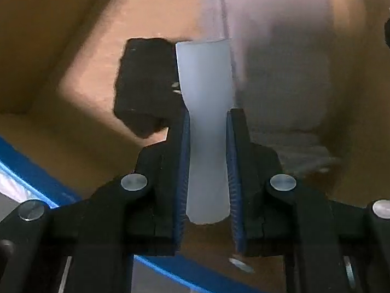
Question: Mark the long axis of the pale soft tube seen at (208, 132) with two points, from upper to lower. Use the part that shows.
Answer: (203, 41) and (212, 223)

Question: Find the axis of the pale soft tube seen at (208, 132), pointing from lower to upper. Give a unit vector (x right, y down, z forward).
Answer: x=-0.05, y=-0.95, z=-0.31

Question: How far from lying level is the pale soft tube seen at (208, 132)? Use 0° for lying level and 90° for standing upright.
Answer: 13 deg

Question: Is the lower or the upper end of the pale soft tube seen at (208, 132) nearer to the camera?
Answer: upper

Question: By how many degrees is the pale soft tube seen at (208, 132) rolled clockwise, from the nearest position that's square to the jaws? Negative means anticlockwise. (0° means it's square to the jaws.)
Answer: -3

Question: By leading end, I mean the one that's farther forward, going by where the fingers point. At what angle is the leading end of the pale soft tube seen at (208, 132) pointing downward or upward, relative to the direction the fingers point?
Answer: up by 73 deg

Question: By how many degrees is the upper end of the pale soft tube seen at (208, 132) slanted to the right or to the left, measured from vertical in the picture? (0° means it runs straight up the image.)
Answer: left by 3 deg

